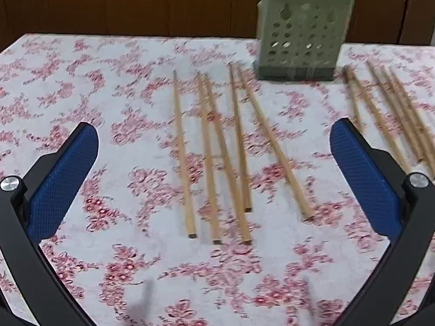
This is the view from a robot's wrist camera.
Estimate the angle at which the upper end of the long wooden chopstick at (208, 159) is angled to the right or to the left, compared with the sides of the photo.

left by 6°

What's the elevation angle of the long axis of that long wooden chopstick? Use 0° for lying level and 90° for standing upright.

0°

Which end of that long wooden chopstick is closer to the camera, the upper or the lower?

lower

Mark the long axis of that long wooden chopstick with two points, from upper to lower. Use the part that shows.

(199, 72) and (217, 244)

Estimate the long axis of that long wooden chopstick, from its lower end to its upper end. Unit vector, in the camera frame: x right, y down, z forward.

x=-0.10, y=-0.75, z=0.65

